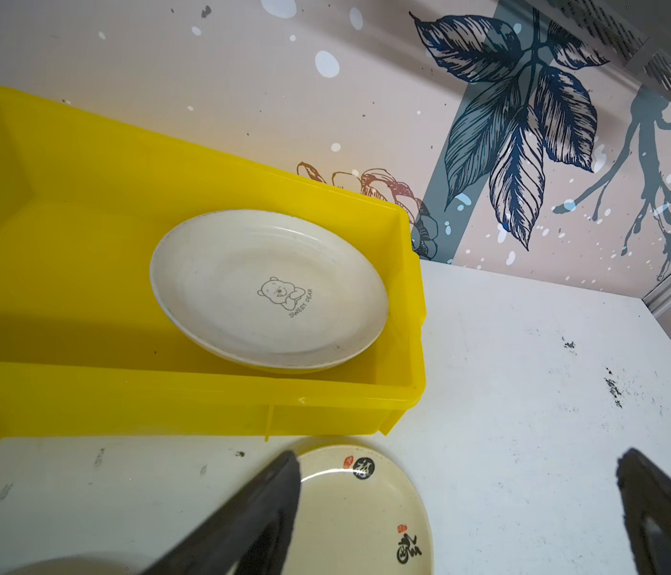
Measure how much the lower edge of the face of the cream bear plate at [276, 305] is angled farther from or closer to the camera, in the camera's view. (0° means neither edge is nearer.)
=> 42 degrees closer to the camera.
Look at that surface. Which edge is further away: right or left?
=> The right edge.
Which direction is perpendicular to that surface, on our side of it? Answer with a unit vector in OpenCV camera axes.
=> [0.28, -0.69, -0.67]
